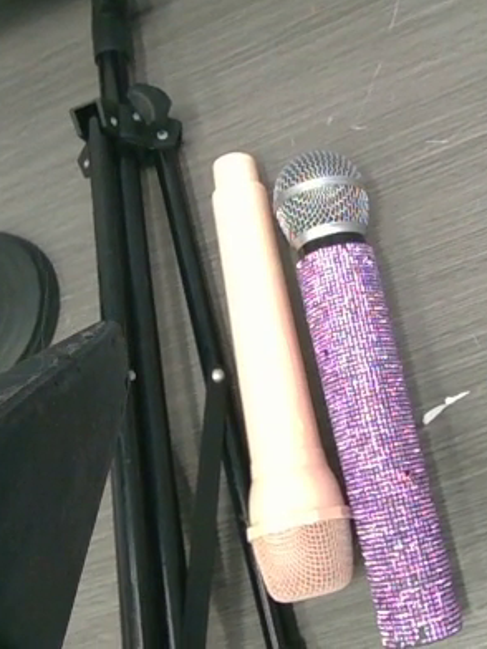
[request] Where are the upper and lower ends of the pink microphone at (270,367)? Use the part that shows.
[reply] (231,153) and (313,596)
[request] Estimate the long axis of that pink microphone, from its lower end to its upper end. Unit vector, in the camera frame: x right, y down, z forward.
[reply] x=-0.16, y=-0.91, z=0.39
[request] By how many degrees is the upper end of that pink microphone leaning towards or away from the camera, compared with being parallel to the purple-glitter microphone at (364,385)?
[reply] Away by 9°.
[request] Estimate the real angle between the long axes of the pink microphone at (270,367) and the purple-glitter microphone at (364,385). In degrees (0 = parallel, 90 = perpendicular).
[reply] 9°.
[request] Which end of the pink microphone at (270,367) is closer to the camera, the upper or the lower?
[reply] Lower.
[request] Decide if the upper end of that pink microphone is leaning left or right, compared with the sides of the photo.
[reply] Left.
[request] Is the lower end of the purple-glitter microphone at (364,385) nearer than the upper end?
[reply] Yes.
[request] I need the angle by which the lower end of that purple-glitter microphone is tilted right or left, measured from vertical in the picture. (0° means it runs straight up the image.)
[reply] Right by 12°.
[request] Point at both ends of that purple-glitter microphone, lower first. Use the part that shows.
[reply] (419,644) and (314,151)
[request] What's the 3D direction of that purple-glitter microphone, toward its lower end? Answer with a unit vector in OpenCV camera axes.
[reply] x=0.16, y=0.96, z=-0.24
